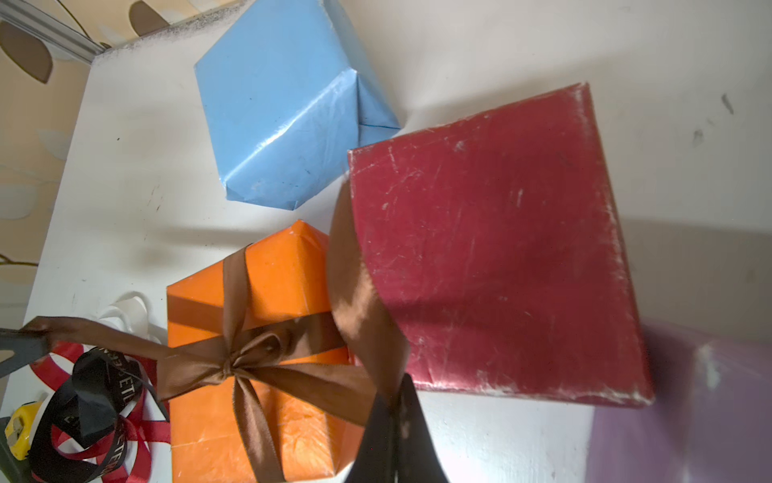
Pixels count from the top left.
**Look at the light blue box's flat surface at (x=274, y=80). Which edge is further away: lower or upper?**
upper

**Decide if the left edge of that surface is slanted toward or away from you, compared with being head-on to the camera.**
away

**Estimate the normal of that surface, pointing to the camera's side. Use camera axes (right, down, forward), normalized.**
(-0.39, -0.14, -0.91)

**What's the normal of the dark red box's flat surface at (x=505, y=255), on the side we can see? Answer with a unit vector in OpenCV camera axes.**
(-0.39, -0.15, -0.91)

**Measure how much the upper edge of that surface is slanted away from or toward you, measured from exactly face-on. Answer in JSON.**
{"direction": "away", "degrees": 6}

